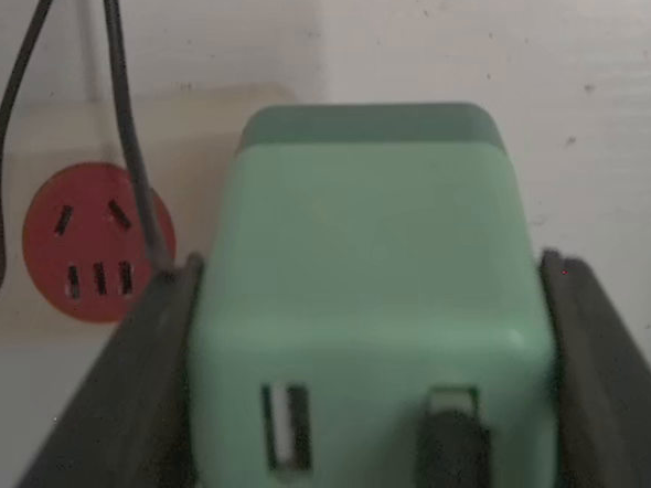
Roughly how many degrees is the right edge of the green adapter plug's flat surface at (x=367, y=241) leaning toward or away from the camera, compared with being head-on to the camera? away by 2°
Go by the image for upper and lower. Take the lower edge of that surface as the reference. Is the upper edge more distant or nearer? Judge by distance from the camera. more distant
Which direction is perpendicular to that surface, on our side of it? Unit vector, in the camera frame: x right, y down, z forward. x=-0.01, y=-0.79, z=-0.62
